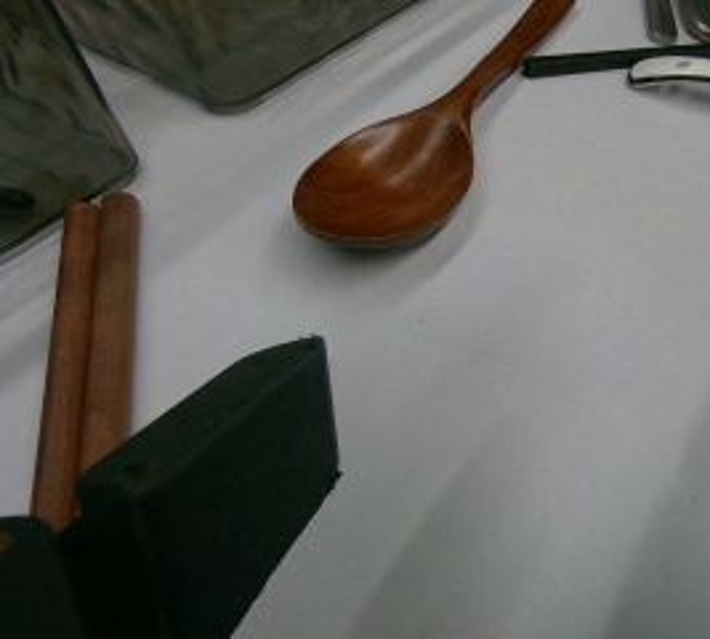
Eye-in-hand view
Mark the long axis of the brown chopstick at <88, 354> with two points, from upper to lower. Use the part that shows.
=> <108, 191> and <67, 527>
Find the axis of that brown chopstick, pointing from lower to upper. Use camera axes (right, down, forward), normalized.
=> (-0.13, -0.80, 0.59)
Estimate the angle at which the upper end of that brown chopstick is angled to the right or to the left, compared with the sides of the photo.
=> 7 degrees to the right
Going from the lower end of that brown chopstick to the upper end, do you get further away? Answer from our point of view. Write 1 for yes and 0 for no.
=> 1
